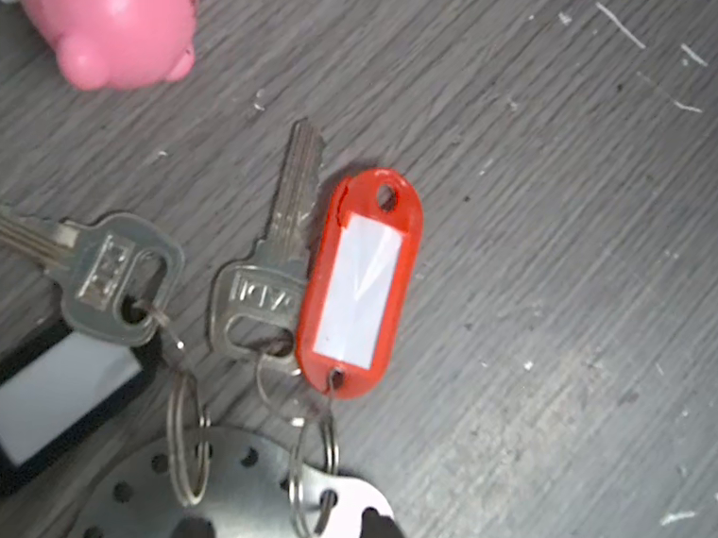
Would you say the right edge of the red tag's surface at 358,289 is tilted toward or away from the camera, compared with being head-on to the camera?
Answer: Away
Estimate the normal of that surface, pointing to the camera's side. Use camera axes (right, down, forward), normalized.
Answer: [0.34, 0.00, -0.94]
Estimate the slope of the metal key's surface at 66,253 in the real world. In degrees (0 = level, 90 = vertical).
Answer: 7 deg
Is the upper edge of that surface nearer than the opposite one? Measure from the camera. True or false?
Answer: False
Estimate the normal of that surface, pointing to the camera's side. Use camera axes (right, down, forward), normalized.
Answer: [0.30, -0.15, -0.94]
